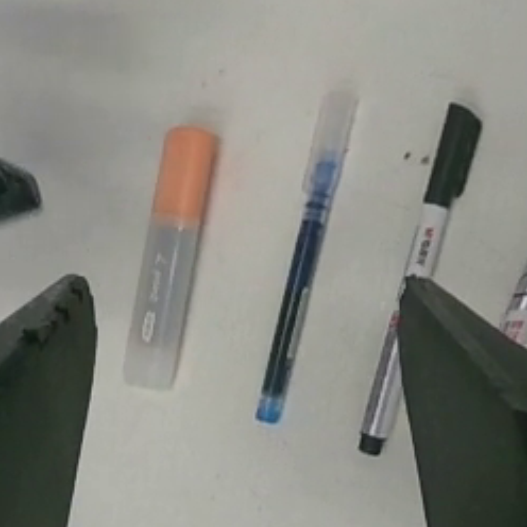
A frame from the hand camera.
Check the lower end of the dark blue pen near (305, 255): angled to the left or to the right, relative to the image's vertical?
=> Left
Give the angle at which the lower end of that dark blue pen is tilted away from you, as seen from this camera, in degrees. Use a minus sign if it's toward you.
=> -5
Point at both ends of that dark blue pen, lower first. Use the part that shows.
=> (267, 423) and (342, 90)
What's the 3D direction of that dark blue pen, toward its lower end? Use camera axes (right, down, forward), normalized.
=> x=-0.22, y=0.97, z=-0.07
